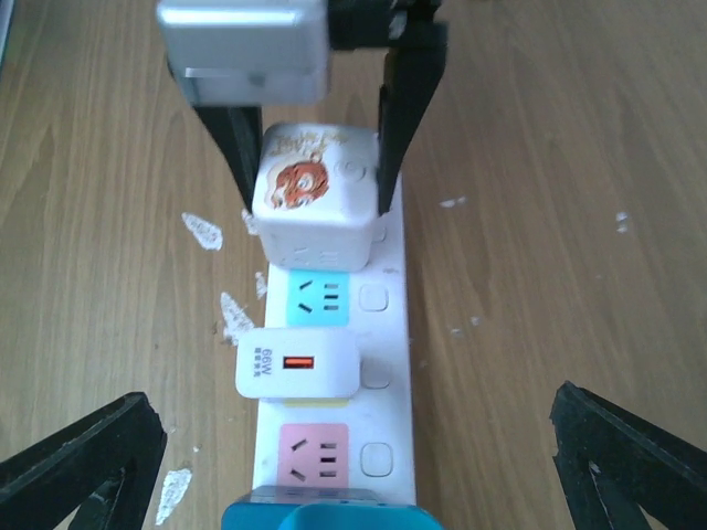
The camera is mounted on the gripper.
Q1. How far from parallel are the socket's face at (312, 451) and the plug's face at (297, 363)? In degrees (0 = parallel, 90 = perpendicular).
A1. 4°.

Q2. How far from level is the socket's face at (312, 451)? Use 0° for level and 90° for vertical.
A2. 3°.

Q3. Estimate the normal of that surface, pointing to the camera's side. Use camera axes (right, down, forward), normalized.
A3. (0.08, -0.41, -0.91)

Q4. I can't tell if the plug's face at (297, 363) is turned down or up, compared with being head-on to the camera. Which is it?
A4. Up.

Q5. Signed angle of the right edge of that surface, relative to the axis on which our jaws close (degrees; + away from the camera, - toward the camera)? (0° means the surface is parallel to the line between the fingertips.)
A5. 3

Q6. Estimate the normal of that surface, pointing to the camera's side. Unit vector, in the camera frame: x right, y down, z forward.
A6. (0.05, -0.36, -0.93)

